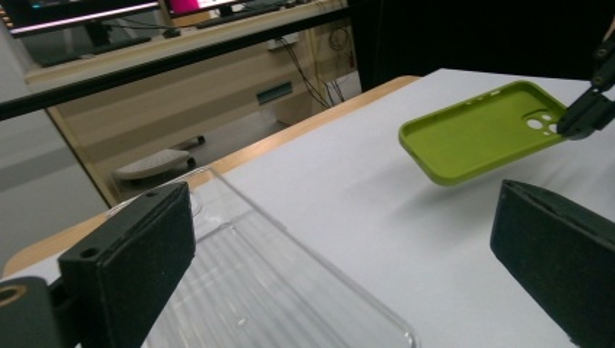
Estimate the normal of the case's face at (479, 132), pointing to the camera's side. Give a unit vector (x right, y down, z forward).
[-0.11, -0.61, -0.79]
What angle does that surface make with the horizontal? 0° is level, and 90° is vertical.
22 degrees
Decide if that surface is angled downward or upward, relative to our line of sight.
Up
